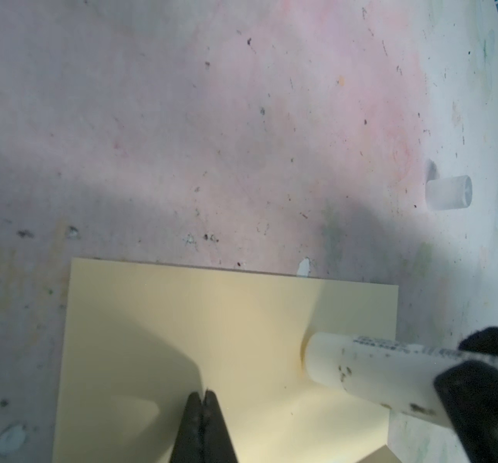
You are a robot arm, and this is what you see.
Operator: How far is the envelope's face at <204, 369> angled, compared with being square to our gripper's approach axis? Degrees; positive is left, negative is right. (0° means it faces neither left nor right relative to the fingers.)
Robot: -34
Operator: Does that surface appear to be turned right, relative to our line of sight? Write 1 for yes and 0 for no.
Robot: 1
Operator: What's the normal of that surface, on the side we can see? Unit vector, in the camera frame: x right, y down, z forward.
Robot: [0.69, -0.04, -0.73]
